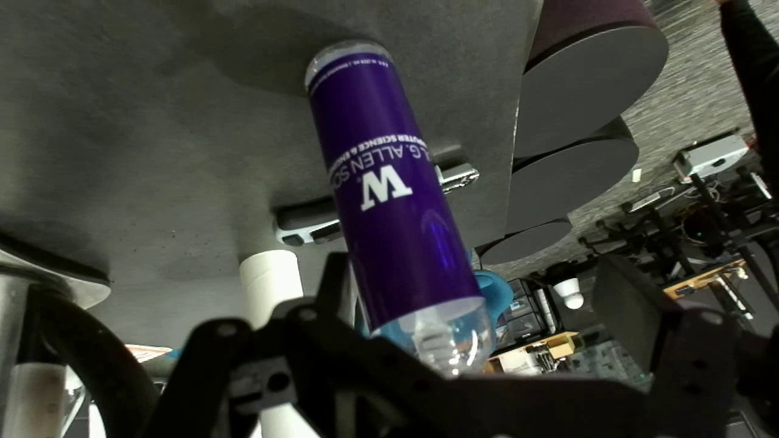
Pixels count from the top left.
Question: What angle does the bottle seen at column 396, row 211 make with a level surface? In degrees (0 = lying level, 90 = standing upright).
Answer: 88 degrees

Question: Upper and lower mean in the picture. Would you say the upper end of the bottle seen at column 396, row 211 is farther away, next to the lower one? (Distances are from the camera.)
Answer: yep

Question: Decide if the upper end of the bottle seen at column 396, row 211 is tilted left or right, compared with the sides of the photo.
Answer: left

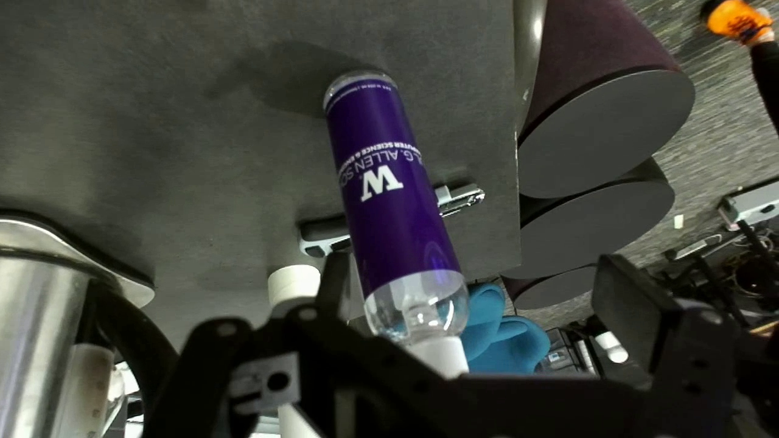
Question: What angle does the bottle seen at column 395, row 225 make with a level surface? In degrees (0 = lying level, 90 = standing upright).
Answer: 89 degrees

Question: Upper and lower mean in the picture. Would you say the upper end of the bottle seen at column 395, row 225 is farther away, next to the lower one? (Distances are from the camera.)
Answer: yep

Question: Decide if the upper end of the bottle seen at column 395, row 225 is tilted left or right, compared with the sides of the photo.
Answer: left

